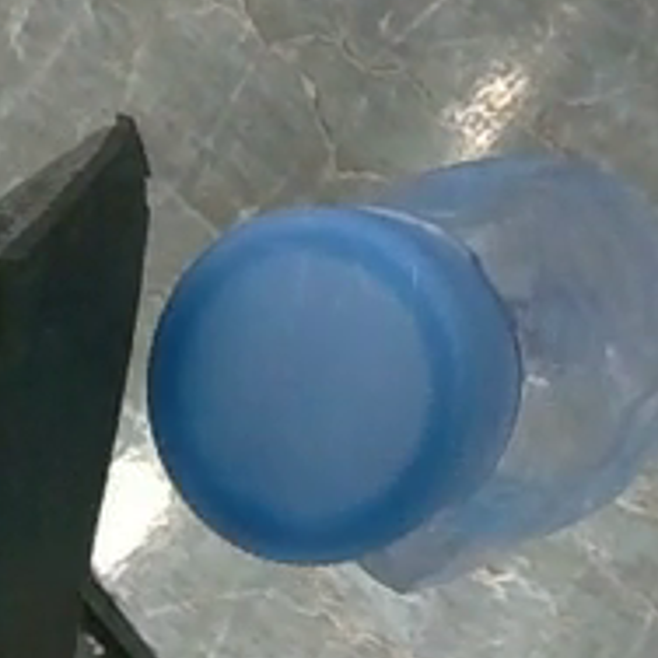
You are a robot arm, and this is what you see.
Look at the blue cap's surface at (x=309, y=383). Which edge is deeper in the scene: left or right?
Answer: left
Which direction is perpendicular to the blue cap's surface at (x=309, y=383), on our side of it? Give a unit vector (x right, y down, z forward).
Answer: (-0.26, -0.01, -0.97)
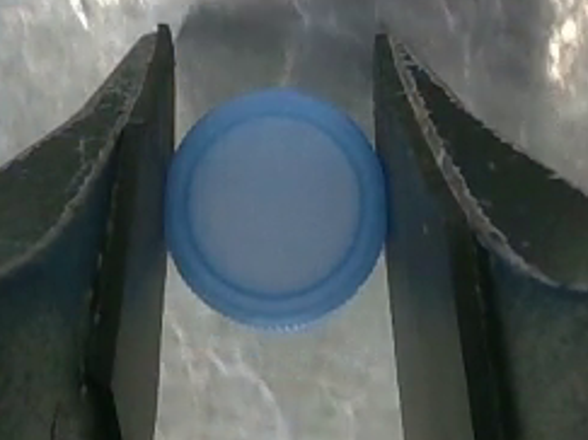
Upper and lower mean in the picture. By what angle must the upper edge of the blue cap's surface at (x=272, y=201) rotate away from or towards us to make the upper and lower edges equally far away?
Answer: turn it away from us by 1 deg
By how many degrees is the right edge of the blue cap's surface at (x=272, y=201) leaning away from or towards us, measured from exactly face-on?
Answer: towards by 3 deg
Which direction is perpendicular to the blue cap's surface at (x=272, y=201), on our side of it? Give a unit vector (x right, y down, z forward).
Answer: (-0.03, 0.03, -1.00)
